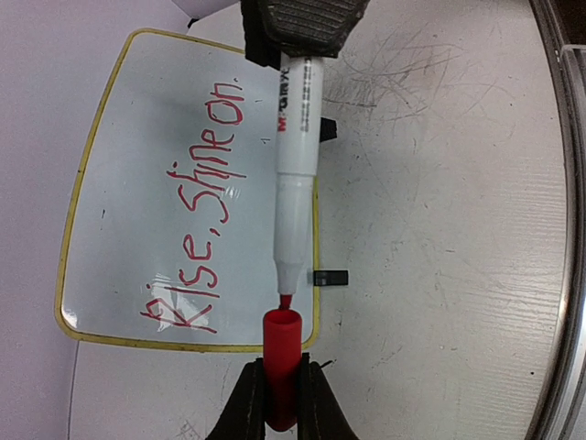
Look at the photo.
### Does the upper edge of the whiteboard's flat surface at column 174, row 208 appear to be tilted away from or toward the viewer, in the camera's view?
away

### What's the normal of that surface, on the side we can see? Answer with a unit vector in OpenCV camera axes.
[0.41, -0.26, -0.87]

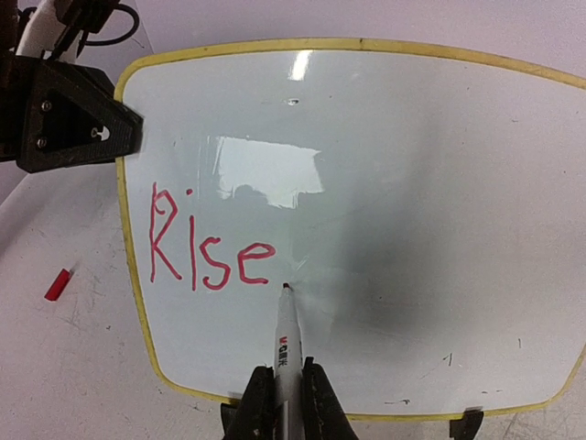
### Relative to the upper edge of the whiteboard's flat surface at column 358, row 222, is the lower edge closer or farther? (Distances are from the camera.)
farther

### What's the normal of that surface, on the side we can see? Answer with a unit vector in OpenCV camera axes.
[-0.20, 0.27, -0.94]

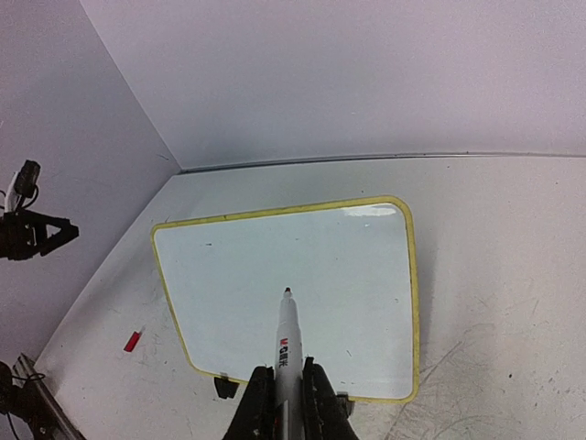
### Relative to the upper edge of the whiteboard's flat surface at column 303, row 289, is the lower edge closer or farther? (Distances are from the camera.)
farther

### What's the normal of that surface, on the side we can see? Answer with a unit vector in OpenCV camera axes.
[-0.39, 0.18, -0.90]

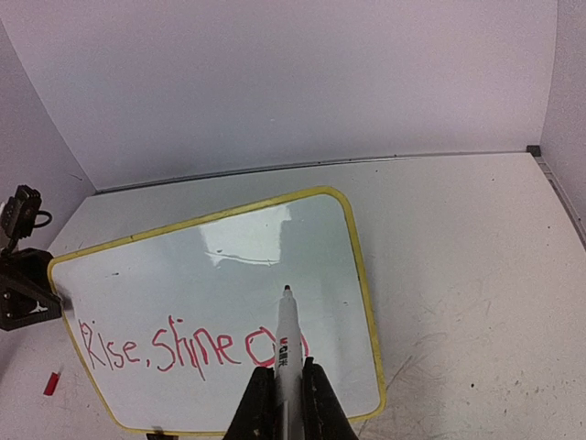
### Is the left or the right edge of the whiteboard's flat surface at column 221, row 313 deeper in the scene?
left

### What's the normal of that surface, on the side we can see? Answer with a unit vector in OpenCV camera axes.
[-0.09, 0.12, -0.99]

